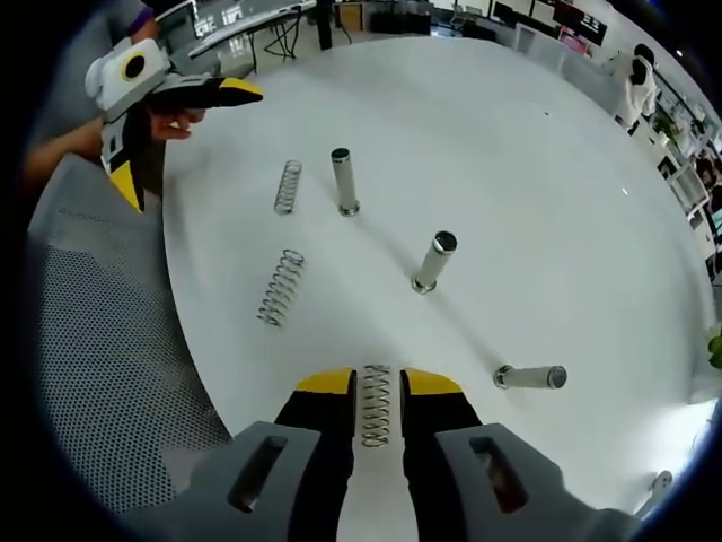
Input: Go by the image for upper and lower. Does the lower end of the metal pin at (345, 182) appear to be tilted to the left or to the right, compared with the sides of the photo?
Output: right
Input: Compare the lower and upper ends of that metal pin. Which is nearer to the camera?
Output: upper
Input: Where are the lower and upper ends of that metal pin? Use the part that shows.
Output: (351, 216) and (339, 148)
